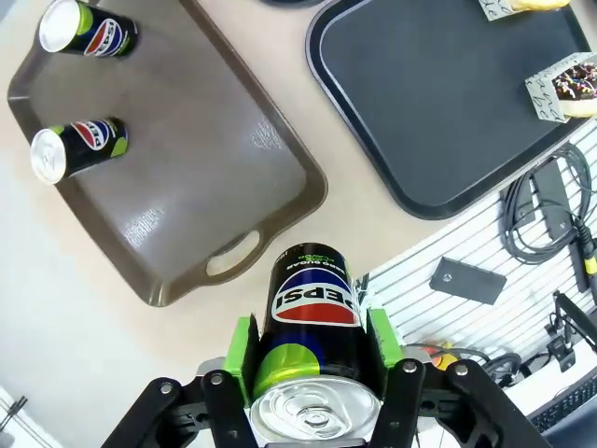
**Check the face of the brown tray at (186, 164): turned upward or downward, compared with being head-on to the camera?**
Down

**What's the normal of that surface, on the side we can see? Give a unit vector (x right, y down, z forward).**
(-0.06, 0.35, -0.93)

